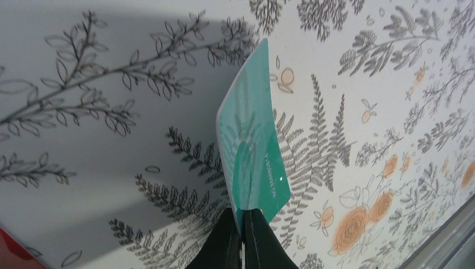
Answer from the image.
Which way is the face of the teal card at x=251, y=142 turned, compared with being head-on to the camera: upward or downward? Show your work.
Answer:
Normal (right, down, forward): (0.61, 0.23, -0.76)
Result: Down
